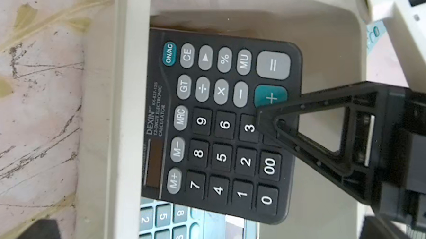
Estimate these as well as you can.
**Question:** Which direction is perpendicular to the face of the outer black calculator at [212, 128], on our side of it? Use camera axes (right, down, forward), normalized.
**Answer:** x=-0.17, y=0.13, z=-0.98

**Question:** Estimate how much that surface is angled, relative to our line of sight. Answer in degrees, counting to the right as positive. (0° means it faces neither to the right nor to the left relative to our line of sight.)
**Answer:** -10

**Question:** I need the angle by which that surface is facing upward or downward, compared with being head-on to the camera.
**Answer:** 9 degrees downward

